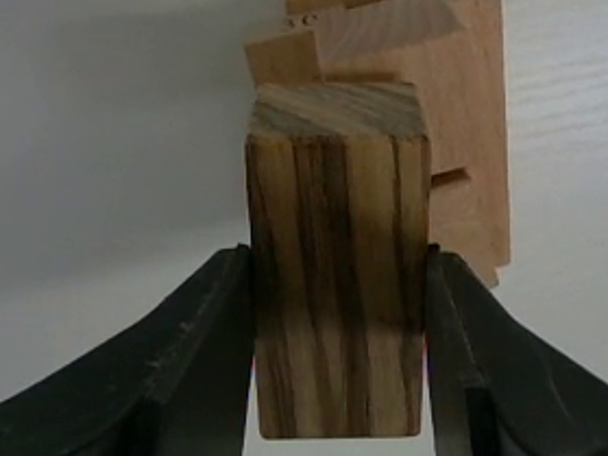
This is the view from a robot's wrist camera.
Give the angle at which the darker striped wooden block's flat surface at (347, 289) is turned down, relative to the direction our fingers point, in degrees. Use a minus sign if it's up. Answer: -28
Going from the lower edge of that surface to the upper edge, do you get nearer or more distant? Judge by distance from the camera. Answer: nearer
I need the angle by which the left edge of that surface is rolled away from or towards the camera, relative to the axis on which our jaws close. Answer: 0 degrees
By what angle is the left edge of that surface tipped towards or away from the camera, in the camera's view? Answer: 2 degrees away
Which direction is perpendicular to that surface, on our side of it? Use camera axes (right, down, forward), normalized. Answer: (-0.07, 0.45, -0.89)
